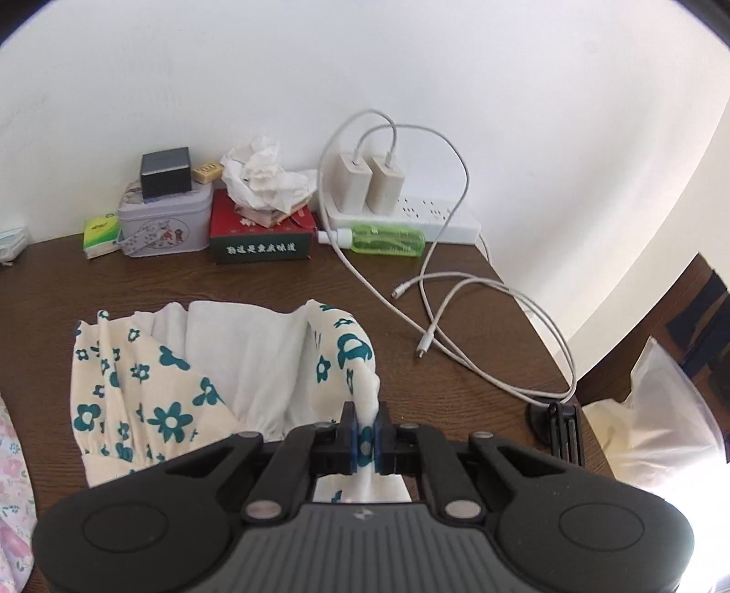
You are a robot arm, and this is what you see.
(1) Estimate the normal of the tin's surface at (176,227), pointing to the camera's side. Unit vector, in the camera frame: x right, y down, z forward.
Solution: x=0.33, y=0.68, z=-0.65
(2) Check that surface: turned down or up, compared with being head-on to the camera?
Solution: down
